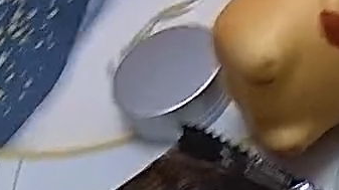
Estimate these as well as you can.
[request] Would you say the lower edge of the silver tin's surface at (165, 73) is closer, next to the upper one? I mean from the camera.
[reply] Yes.
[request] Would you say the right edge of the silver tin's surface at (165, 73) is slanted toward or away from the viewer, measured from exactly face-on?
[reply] Toward the viewer.
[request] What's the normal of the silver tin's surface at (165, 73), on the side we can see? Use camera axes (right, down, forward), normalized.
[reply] (-0.39, -0.65, -0.66)
